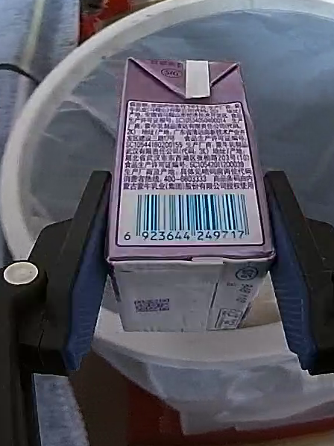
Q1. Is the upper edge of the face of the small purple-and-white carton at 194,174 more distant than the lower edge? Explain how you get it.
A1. Normal (right, down, forward): (0.00, -0.53, -0.85)
Result: Yes.

